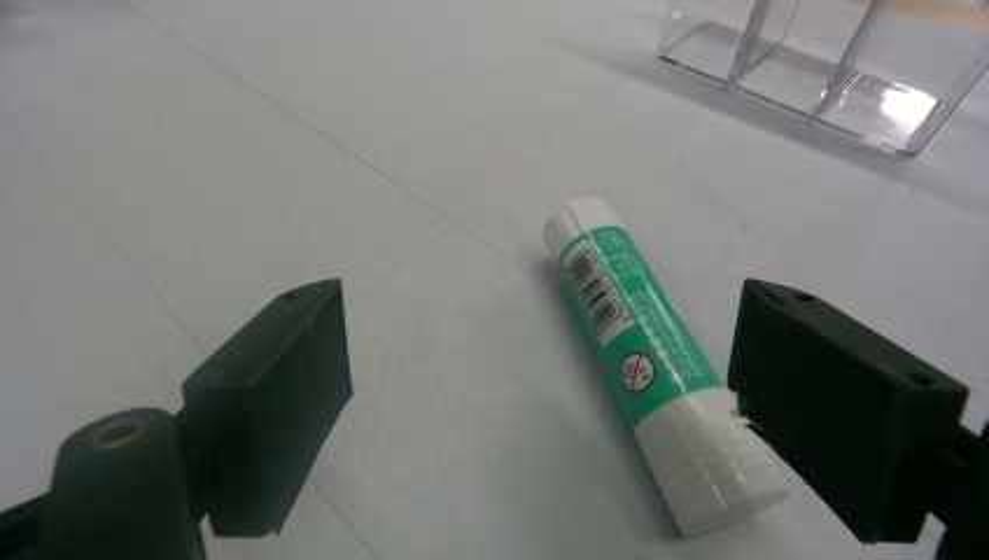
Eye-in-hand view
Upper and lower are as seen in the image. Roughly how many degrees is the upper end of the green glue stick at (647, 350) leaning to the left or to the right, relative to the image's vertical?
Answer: 29° to the left
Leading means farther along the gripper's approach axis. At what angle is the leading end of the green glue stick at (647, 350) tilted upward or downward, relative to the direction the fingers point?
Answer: 34° upward
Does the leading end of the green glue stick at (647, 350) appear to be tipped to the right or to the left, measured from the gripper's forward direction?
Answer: to the left
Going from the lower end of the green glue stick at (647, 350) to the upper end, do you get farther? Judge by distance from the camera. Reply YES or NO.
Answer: YES
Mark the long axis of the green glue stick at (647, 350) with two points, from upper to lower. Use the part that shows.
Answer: (568, 205) and (740, 519)
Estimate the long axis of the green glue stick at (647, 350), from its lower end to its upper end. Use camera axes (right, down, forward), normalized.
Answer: (-0.28, -0.76, 0.59)
